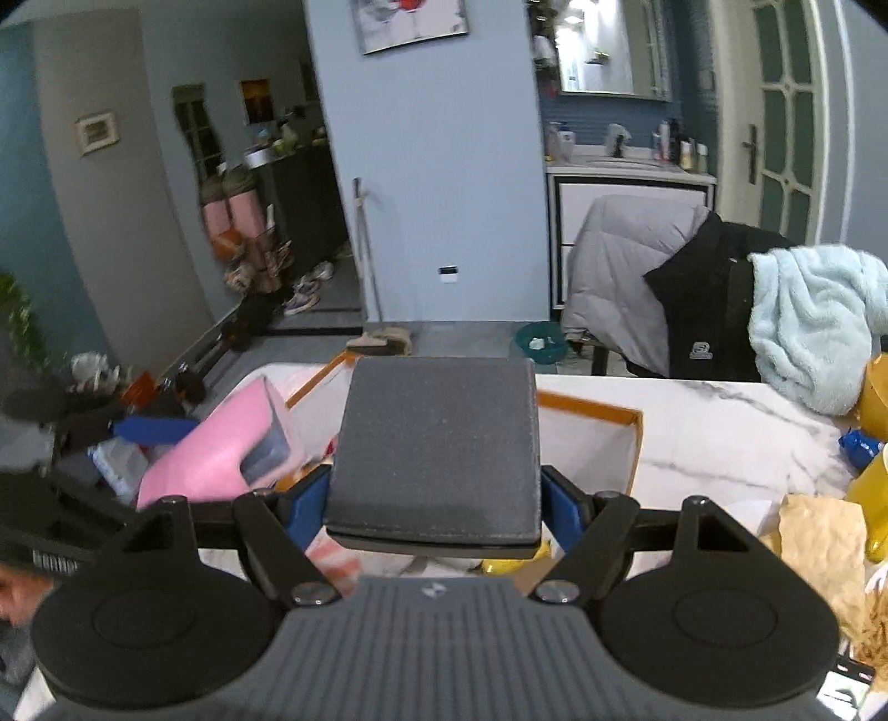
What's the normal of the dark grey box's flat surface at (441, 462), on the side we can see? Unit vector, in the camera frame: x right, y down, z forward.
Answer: (-0.10, -0.55, -0.83)
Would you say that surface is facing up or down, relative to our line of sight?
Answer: up
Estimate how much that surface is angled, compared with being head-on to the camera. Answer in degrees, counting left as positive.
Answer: 6
